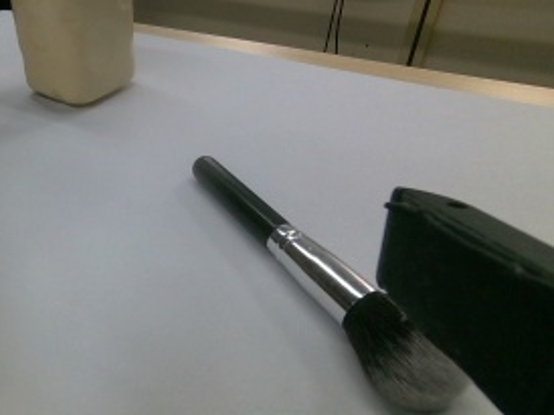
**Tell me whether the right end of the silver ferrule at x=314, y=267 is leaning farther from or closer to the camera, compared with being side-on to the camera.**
closer

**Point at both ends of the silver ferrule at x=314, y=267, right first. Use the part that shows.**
x=359, y=306 and x=273, y=232

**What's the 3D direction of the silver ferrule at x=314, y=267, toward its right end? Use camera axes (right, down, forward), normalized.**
(0.61, 0.50, -0.61)

